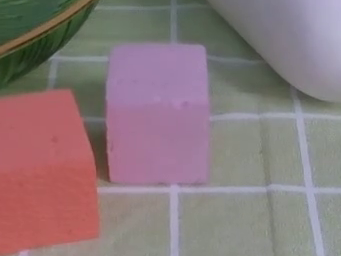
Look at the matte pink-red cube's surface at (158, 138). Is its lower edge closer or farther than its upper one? Farther.
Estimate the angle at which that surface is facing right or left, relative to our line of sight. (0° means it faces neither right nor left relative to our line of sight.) Right by 1°.
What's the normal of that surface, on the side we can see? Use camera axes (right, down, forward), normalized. [0.03, 0.62, -0.78]
